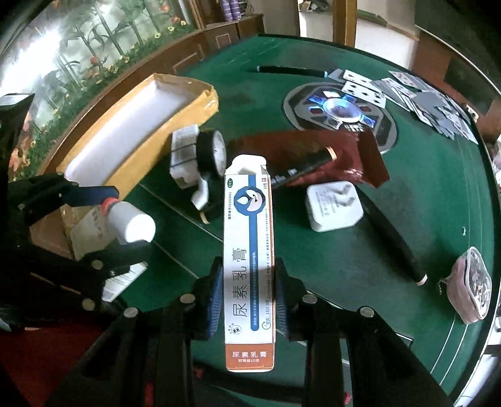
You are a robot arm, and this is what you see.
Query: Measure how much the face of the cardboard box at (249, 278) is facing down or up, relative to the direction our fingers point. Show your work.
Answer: Normal (right, down, forward): [-0.01, -0.35, -0.94]
Fingers: [-0.01, -0.21, 0.98]
Result: 33 degrees up
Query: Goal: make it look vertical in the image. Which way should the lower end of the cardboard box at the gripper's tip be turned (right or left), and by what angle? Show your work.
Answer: Ends: lower (249, 371); upper (249, 155)
Result: 0 degrees
